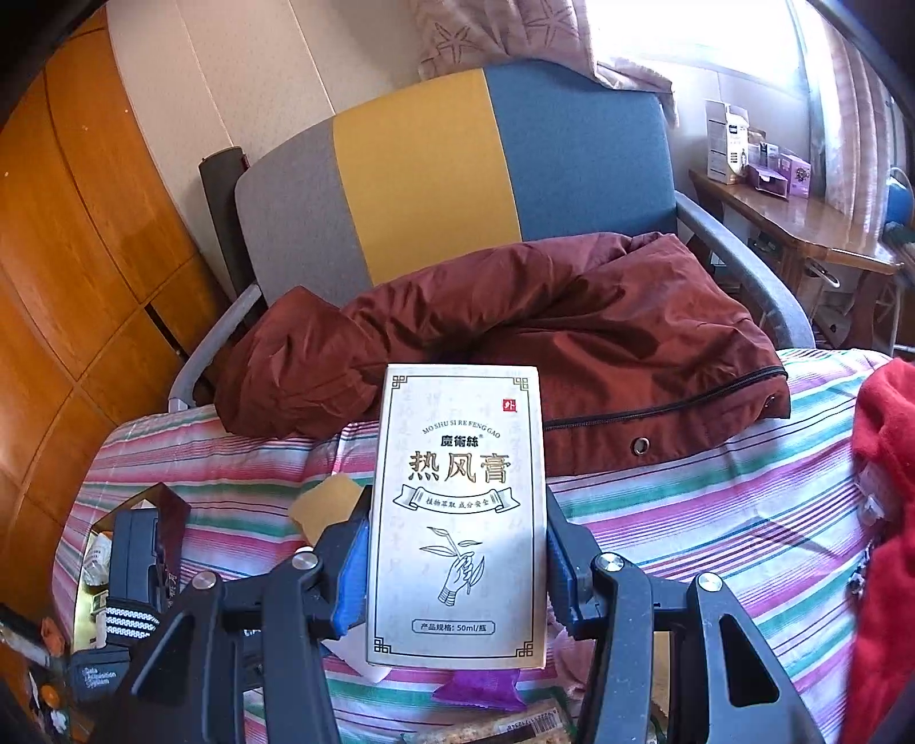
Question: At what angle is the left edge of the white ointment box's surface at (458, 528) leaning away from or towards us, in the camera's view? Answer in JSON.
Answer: {"direction": "away", "degrees": 1}

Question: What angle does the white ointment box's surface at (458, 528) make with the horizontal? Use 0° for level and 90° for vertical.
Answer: 22°

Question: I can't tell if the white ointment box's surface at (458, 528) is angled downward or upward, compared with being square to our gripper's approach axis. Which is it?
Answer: up

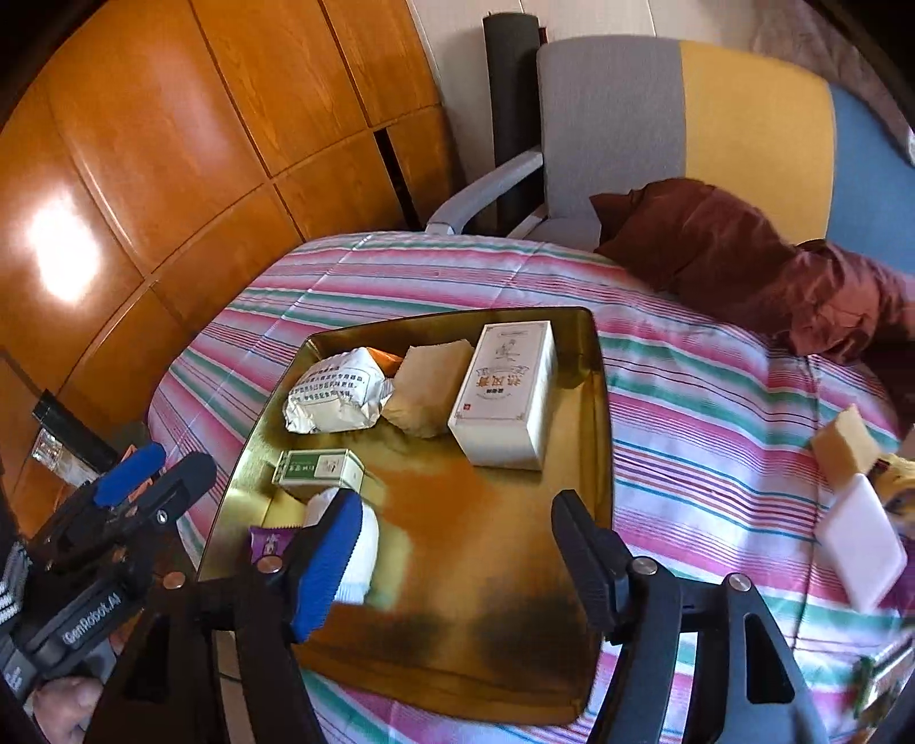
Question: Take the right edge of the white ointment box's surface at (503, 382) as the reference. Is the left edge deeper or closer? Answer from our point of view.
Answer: deeper

